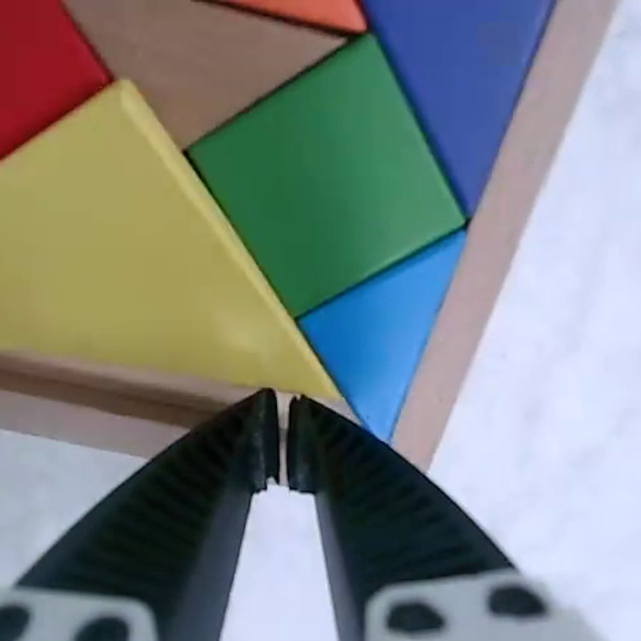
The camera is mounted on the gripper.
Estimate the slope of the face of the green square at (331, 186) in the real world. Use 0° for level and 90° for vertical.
1°.

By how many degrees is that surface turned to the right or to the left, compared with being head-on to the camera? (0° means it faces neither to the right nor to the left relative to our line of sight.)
1° to the right.

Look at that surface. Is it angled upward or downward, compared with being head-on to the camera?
Downward.

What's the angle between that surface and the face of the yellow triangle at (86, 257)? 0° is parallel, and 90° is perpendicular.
6°.

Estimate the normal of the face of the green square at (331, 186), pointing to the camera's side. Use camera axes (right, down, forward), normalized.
(0.00, 0.36, -0.93)

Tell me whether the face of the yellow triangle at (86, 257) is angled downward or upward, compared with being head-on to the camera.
Downward.

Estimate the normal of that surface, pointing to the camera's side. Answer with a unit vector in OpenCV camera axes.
(0.00, 0.45, -0.89)

